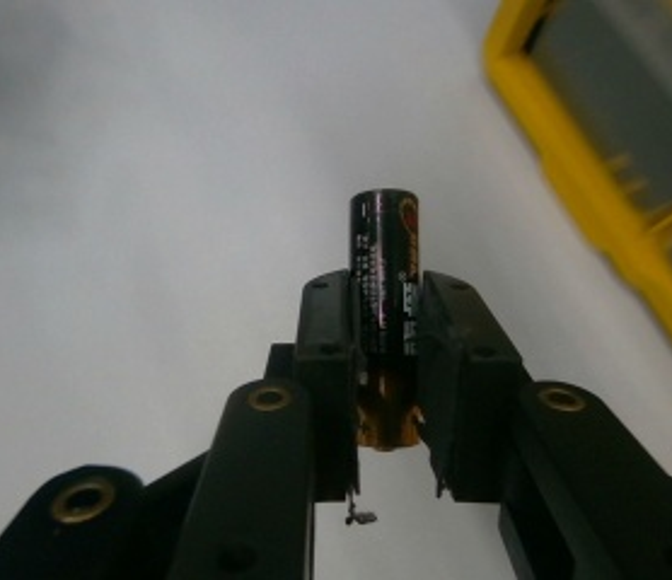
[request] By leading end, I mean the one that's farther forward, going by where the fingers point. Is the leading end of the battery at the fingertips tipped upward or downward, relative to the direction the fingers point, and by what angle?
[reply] 72 deg up.
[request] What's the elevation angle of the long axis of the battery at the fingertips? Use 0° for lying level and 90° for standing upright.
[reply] 19 deg.
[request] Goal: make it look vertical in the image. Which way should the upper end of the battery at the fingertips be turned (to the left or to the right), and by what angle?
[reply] Turn it 1 deg right.
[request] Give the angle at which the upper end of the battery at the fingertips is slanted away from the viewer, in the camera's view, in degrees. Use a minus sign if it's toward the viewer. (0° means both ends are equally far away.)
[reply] -3
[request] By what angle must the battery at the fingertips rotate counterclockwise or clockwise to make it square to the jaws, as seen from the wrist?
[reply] Turn it 1 deg CW.
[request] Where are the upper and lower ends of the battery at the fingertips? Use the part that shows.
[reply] [385, 189] and [388, 448]
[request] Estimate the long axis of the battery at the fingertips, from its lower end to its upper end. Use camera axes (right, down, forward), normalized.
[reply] (-0.01, -1.00, 0.00)
